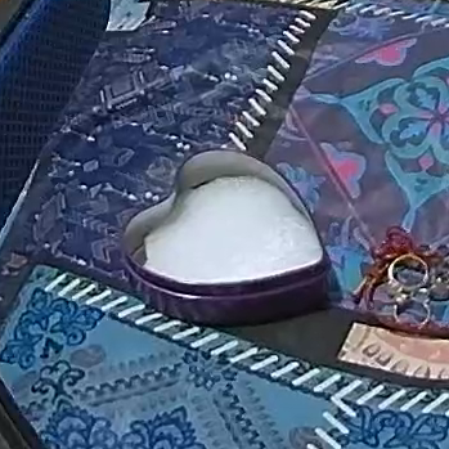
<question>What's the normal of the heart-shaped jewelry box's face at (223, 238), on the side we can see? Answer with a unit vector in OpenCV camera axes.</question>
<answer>[-0.19, -0.73, -0.65]</answer>
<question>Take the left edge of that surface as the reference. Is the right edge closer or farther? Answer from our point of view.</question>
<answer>closer</answer>
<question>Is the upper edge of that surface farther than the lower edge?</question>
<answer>yes</answer>
